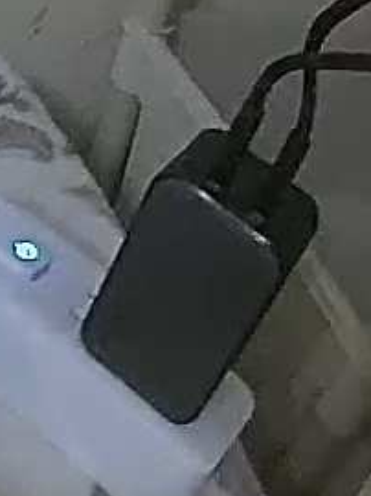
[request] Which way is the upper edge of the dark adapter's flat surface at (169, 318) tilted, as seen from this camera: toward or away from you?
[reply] toward
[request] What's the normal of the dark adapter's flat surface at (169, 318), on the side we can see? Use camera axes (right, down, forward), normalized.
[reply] x=-0.36, y=0.43, z=-0.83
